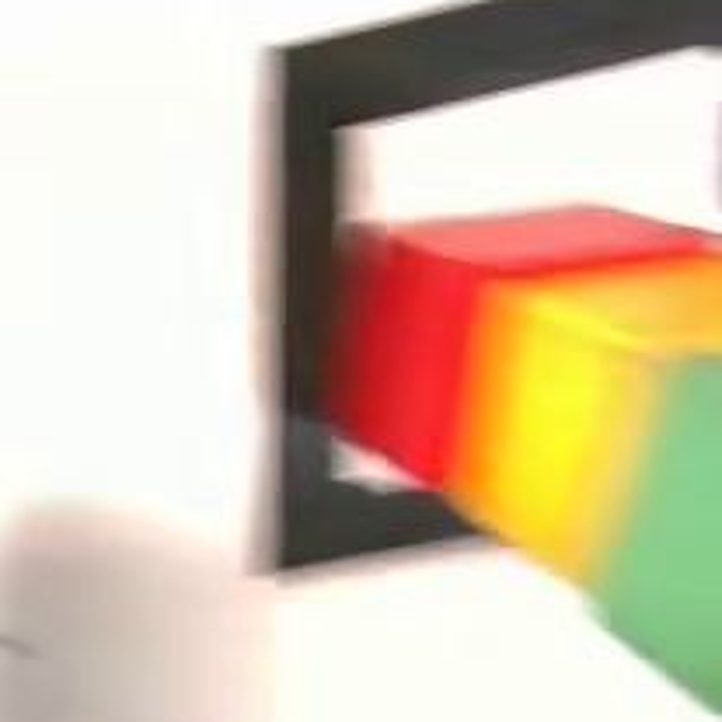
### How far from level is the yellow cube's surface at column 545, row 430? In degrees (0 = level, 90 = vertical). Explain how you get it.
Normal (right, down, forward): x=-0.87, y=0.09, z=-0.48
Up: x=0.39, y=0.28, z=-0.88
Result: 84°.

